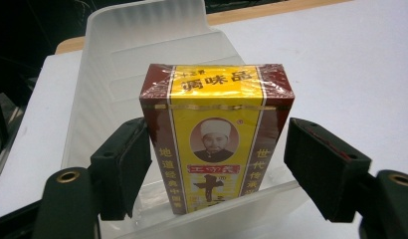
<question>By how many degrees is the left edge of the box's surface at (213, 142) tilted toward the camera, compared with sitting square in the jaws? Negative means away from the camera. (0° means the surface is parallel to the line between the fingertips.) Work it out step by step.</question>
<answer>Normal (right, down, forward): x=0.01, y=0.66, z=-0.75
Line between the fingertips: x=1.00, y=0.00, z=0.03
Result: -1</answer>
